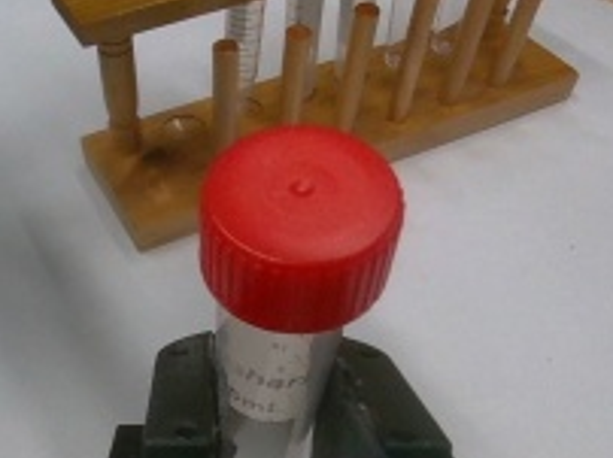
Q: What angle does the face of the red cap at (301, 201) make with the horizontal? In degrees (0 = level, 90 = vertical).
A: 6 degrees
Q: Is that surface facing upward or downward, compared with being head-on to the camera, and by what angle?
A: 43 degrees upward
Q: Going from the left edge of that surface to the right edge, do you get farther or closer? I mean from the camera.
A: Farther
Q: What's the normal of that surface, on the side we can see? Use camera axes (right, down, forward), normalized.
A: (0.13, -0.64, -0.75)
